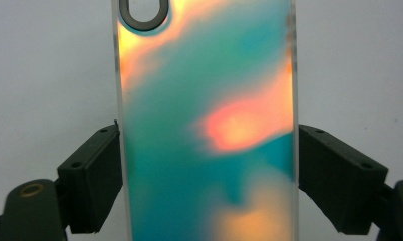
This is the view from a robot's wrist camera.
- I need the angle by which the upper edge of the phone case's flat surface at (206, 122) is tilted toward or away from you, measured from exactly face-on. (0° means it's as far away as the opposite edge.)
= toward by 3°
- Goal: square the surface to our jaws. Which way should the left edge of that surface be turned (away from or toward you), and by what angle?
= 0°
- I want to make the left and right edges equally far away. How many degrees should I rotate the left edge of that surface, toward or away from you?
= turn it away from me by 4°
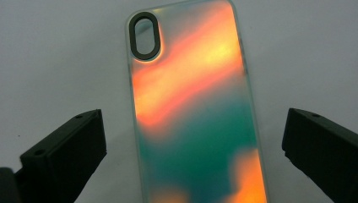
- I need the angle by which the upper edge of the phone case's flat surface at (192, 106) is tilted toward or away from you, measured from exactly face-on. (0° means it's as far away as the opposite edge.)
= away by 6°
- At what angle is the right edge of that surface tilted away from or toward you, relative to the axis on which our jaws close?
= toward by 3°
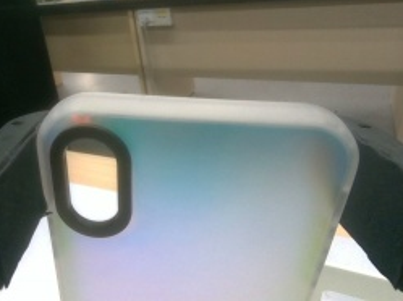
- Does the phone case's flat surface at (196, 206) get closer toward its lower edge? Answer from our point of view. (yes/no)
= no
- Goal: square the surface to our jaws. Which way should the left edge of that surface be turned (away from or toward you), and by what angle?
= turn it toward me by 4°
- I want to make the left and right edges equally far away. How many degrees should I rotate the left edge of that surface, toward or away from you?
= turn it away from me by 2°
